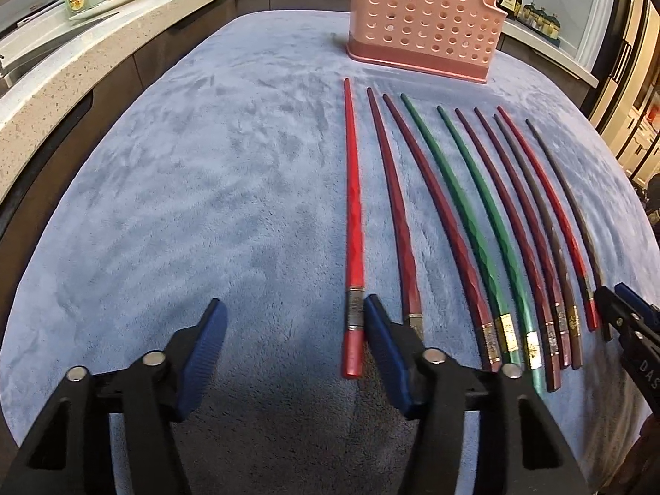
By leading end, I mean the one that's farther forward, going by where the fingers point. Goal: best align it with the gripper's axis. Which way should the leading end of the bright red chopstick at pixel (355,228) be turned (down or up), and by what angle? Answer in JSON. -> {"turn": "down", "degrees": 40}
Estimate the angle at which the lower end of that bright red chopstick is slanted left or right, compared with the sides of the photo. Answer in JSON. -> {"direction": "right", "degrees": 1}
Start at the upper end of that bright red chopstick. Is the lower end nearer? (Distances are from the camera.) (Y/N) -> Y
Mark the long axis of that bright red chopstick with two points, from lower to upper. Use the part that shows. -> (351,379) and (346,78)
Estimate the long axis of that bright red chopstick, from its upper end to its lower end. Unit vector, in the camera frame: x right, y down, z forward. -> x=-0.04, y=0.86, z=-0.51
